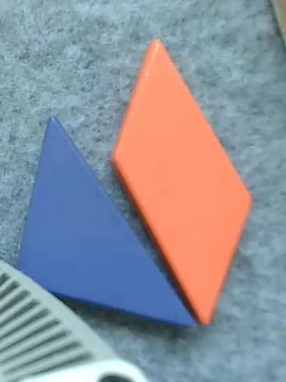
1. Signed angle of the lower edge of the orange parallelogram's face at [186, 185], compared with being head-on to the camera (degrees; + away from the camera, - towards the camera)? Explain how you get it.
Normal (right, down, forward): (0.22, -0.04, -0.97)
Result: -3
